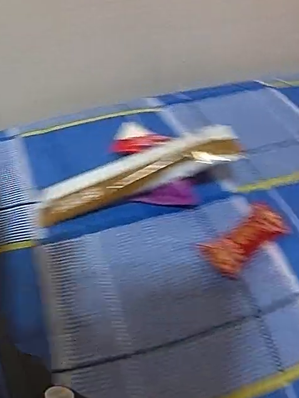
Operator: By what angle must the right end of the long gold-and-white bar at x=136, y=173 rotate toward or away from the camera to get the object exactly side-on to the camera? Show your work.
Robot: Ends: right x=235, y=134; left x=35, y=211
Axis, left to right (right, down, forward): [0.94, -0.33, -0.01]
Result: turn it 1° away from the camera
